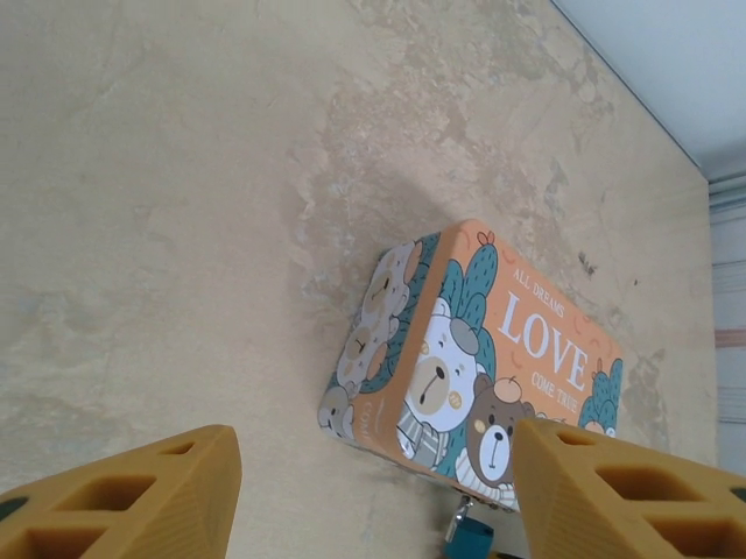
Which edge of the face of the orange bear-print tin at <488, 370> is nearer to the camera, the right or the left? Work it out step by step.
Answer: Normal (right, down, forward): (0.59, -0.15, -0.79)
Result: left
